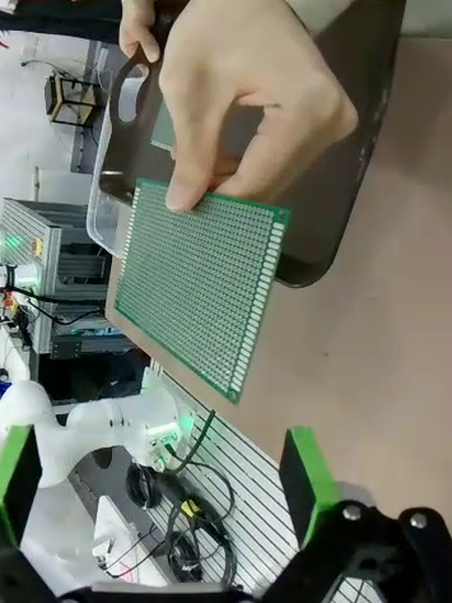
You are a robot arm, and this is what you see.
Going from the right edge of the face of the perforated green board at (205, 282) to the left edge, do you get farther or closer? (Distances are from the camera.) farther
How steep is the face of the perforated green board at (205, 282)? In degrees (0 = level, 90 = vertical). 6 degrees
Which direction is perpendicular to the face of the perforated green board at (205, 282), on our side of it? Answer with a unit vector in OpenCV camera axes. [-0.68, -0.01, -0.73]
